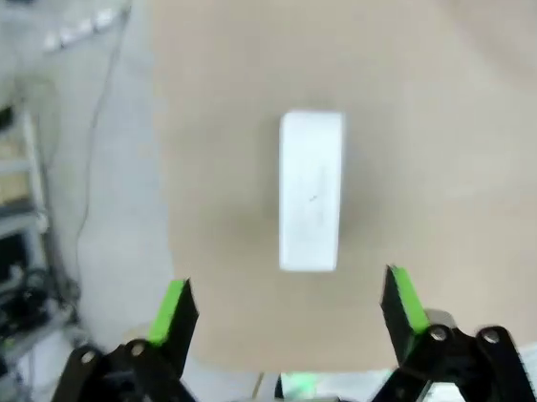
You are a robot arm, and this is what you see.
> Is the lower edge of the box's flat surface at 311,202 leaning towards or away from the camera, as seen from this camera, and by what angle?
away by 13 degrees
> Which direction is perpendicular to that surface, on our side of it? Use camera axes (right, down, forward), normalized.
x=-0.21, y=0.22, z=-0.95
